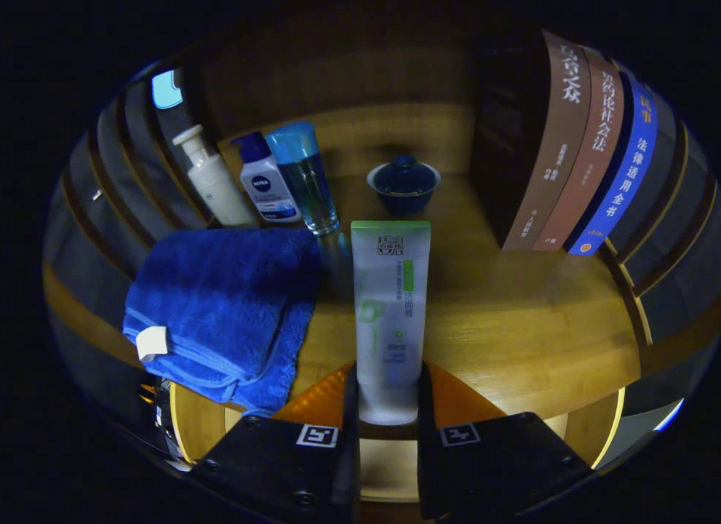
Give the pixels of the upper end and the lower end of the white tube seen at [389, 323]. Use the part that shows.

[393, 220] and [385, 424]

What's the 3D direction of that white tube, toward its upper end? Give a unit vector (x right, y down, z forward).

(0.03, -1.00, 0.05)

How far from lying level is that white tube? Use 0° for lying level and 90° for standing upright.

32 degrees

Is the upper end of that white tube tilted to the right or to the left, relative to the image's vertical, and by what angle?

To the right by 2 degrees

